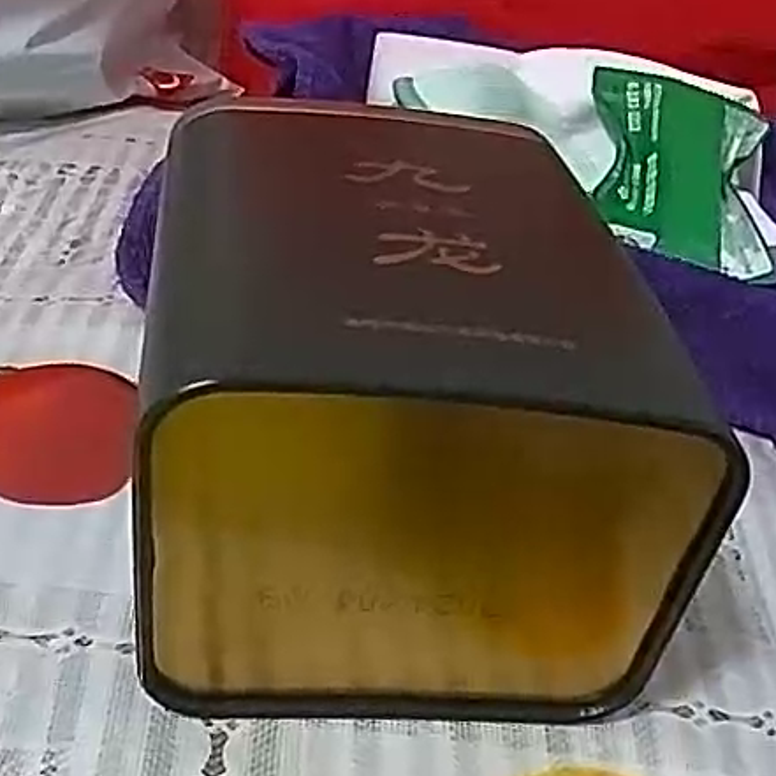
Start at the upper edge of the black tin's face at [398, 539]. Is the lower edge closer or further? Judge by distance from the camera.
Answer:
Further
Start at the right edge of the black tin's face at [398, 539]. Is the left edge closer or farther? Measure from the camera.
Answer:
Closer
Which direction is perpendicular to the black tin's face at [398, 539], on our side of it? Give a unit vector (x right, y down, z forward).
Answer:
[0.11, 0.55, -0.83]
